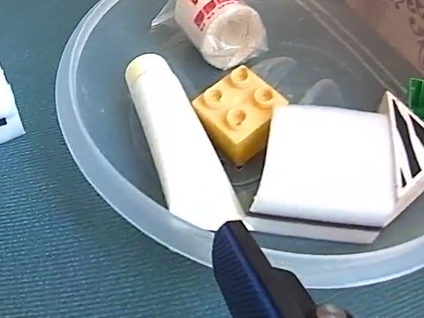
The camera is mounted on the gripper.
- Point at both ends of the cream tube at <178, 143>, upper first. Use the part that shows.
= <141, 55> and <213, 232>
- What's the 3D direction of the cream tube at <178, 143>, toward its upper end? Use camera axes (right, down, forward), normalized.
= x=-0.35, y=-0.76, z=0.55
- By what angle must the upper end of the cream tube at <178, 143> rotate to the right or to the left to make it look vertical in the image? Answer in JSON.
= {"turn": "right", "degrees": 22}
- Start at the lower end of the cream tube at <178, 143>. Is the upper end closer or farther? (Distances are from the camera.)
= Farther
